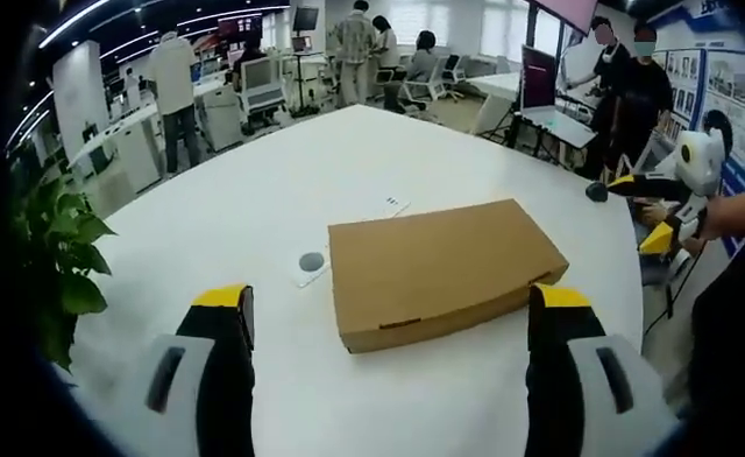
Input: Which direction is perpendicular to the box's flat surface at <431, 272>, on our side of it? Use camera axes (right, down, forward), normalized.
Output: (-0.02, -0.71, -0.70)
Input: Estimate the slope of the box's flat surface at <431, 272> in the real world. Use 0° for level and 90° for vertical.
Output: 1 degree
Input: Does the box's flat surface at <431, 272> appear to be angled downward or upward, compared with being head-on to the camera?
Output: Up
